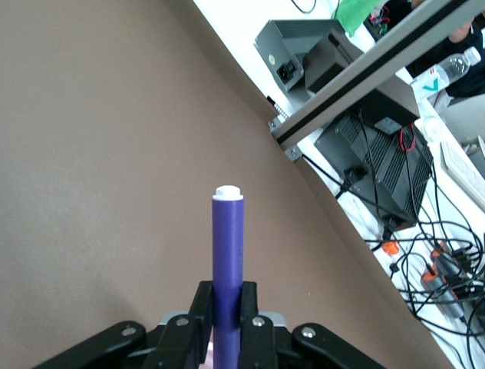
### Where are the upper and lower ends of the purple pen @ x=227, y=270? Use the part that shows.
x=229, y=185 and x=224, y=368

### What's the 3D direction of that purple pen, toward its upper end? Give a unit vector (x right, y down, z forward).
x=0.03, y=-0.99, z=-0.12

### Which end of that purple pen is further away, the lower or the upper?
The lower end

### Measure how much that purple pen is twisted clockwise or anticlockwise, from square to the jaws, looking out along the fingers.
Clockwise by 3°

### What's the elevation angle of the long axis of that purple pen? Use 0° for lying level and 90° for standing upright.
29°

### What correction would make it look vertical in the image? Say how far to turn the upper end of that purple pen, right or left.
Turn it left by 2°

